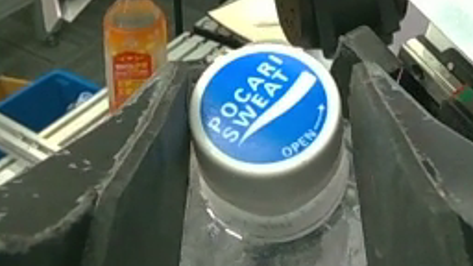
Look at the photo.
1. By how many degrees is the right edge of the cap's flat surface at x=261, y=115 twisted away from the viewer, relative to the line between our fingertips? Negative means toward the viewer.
-1
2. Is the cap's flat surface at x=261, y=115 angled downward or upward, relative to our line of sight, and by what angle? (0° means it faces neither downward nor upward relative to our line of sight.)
30 degrees up
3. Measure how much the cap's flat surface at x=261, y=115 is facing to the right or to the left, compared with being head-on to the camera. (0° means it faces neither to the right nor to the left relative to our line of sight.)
3 degrees left
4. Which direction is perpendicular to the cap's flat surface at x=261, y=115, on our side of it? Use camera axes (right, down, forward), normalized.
x=-0.08, y=-0.47, z=-0.88
